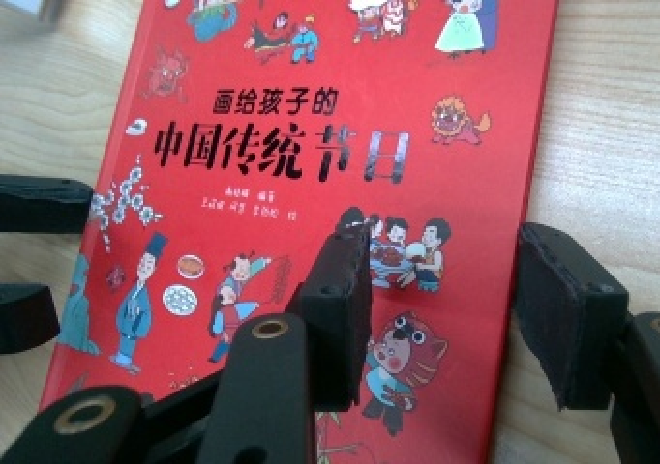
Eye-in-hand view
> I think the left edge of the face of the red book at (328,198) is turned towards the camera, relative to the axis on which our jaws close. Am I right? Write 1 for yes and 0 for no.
0
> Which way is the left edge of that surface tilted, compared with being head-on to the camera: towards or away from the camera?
away
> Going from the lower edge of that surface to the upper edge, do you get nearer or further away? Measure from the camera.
further away
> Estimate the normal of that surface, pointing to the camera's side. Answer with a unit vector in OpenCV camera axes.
x=-0.53, y=-0.15, z=-0.84
